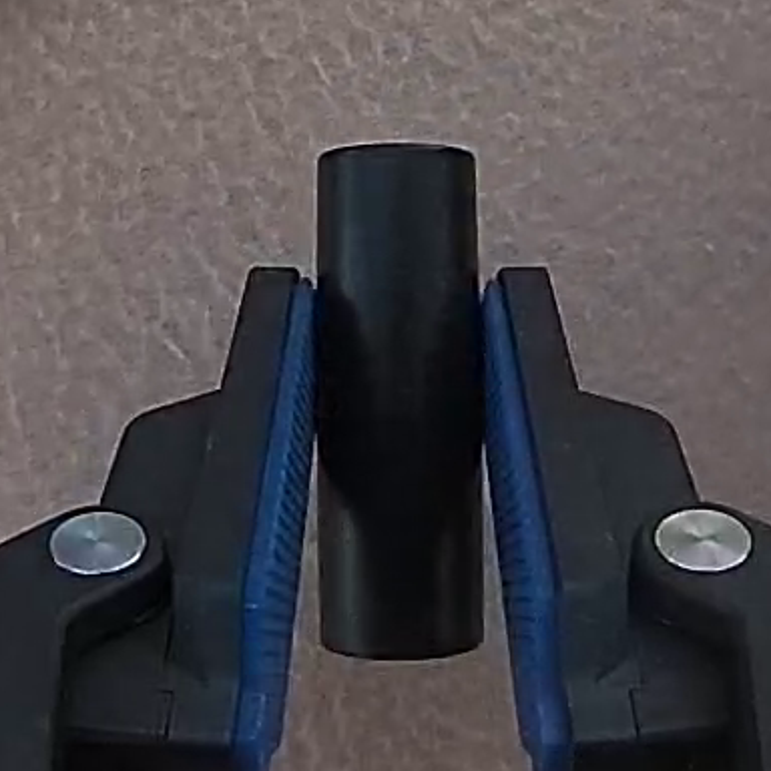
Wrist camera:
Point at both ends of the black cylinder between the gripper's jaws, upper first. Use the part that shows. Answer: (397,145) and (398,658)
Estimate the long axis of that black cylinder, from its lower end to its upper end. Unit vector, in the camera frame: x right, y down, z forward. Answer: [0.00, -1.00, -0.06]
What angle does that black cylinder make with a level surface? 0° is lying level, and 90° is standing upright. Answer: 5 degrees.
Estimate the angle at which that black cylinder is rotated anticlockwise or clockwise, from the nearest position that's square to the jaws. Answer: 0 degrees.
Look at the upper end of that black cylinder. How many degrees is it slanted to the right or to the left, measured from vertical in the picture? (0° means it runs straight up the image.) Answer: 0 degrees.
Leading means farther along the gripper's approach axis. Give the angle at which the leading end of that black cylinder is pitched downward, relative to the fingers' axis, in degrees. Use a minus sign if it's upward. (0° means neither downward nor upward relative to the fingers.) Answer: -60
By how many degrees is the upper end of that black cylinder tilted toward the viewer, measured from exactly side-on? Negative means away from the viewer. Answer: 4
